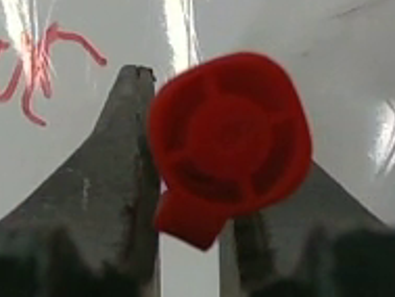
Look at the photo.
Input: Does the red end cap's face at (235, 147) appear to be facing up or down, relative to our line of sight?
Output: Down
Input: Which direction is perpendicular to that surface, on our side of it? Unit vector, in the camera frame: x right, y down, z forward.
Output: (-0.03, 0.21, -0.98)
